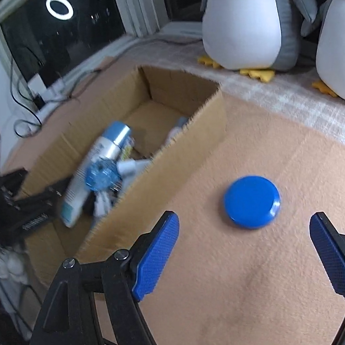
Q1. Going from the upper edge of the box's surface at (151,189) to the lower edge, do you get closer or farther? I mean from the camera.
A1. farther

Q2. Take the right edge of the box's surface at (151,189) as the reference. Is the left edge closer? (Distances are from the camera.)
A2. yes

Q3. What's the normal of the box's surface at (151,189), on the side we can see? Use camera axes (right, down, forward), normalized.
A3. x=0.71, y=0.50, z=-0.50

